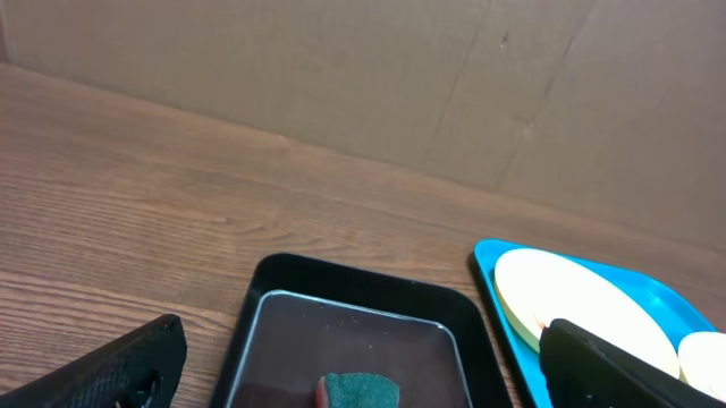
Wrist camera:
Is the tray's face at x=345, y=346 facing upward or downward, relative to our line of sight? Up
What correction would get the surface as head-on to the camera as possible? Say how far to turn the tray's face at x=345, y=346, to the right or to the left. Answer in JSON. {"turn": "left", "degrees": 18}
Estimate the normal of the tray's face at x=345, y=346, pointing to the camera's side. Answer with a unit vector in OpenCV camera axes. [0.29, -0.82, -0.50]
